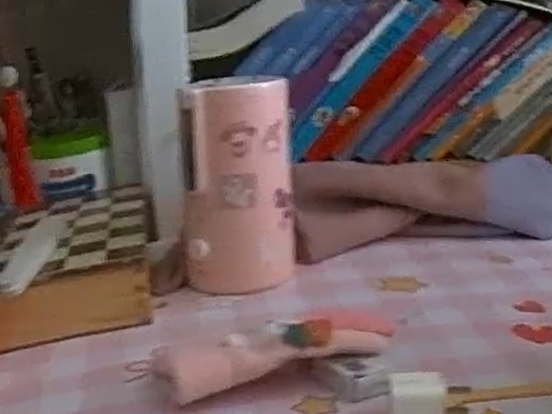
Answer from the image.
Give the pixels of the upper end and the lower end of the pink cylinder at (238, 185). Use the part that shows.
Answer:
(234, 77) and (245, 293)
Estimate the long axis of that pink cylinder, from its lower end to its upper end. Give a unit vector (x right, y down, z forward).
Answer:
x=-0.05, y=-0.97, z=-0.25
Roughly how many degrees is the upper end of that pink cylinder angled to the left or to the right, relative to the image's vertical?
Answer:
3° to the left
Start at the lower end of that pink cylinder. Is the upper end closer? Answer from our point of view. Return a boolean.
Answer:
true
